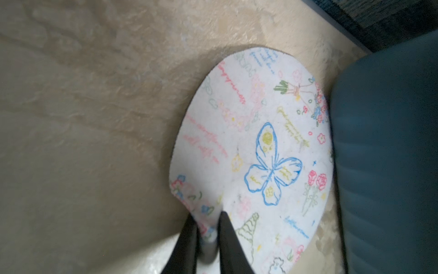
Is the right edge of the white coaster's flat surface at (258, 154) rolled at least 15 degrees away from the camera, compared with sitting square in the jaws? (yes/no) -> yes
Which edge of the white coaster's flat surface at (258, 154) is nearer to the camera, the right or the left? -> left
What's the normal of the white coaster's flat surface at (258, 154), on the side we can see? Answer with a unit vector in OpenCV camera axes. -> x=0.47, y=0.06, z=-0.88
